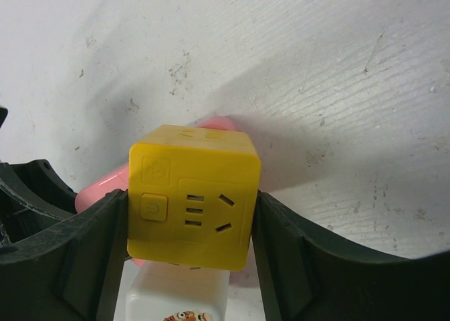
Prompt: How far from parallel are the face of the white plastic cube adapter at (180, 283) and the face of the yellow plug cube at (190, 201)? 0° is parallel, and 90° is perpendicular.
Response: 78 deg

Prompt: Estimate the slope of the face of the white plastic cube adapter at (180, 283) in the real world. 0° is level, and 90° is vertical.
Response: 82 deg

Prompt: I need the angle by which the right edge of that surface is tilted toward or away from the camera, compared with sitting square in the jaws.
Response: away from the camera by 2 deg

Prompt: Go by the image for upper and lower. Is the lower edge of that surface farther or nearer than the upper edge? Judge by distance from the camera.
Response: nearer

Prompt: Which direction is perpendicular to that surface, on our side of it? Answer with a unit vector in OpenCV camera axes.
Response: (0.08, -0.92, -0.39)

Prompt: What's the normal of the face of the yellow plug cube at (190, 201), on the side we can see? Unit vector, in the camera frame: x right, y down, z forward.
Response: (-0.03, 0.19, -0.98)

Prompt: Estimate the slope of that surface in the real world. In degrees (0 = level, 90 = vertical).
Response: 32 deg

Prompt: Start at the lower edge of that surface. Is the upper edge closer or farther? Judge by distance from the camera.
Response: closer

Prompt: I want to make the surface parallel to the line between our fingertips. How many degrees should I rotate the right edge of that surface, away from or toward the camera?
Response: turn it away from the camera by 7 deg

